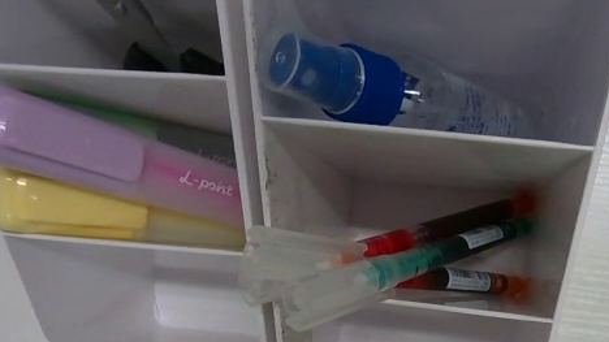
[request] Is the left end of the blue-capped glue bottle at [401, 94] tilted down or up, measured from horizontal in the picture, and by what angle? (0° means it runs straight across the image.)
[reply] up by 13 deg
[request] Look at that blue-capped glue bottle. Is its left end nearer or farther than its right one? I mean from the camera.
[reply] nearer
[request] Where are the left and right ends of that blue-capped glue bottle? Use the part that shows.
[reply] [257, 62] and [537, 125]
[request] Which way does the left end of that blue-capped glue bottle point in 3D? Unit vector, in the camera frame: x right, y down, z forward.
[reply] (-0.80, -0.02, -0.59)
